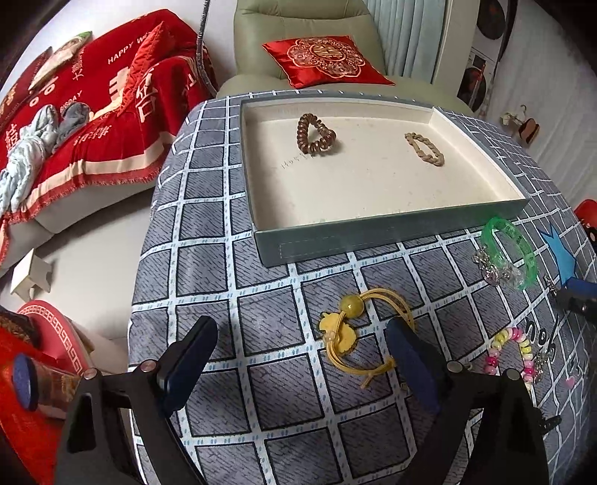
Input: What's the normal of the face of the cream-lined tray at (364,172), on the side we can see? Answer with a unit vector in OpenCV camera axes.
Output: [0.02, -0.58, -0.82]
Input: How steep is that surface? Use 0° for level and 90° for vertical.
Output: 1 deg
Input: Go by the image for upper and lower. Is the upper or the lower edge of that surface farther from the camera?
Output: upper
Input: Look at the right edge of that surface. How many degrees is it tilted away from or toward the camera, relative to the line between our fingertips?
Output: 1 deg away
